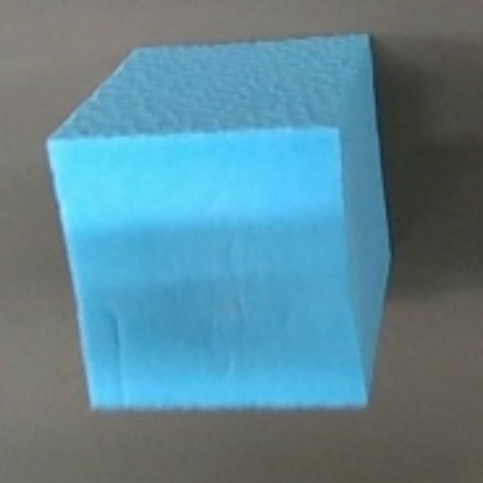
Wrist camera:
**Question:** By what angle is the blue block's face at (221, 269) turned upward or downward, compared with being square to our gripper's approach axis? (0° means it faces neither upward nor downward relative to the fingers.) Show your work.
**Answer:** Normal (right, down, forward): (-0.19, 0.45, -0.87)
Fingers: (0.10, -0.32, 0.94)
Result: 8 degrees down.

